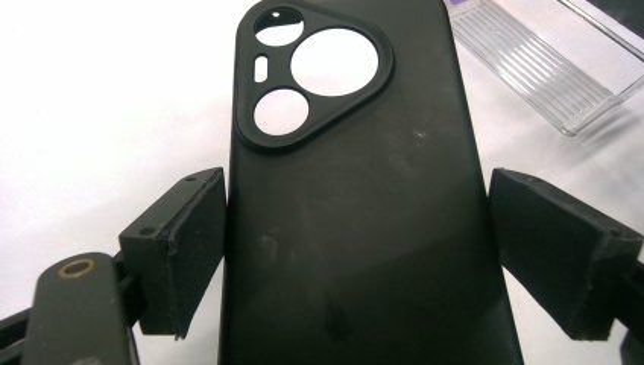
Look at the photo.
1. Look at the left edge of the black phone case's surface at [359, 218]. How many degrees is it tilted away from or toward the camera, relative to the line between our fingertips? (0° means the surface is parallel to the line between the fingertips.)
5° away from the camera
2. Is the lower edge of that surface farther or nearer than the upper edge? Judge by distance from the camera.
nearer
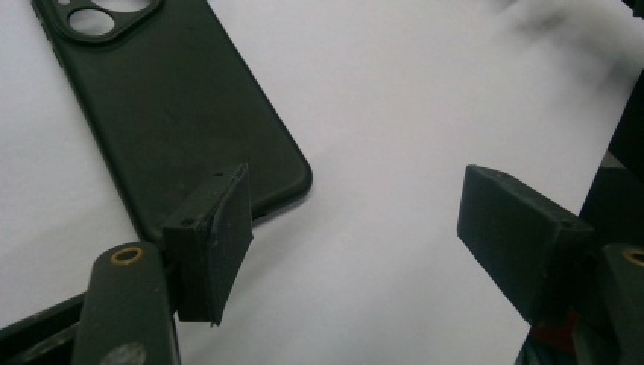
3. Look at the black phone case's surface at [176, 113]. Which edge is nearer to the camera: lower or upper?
the lower edge
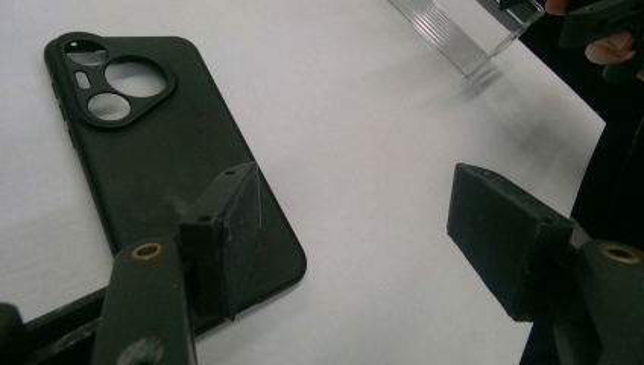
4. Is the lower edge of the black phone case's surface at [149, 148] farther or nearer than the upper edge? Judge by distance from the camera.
nearer
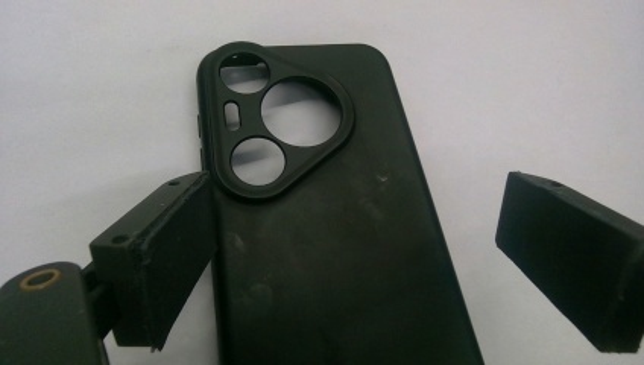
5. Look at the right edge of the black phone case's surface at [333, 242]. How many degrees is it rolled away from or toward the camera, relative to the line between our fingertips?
9° away from the camera
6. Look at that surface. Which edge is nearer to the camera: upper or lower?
the lower edge
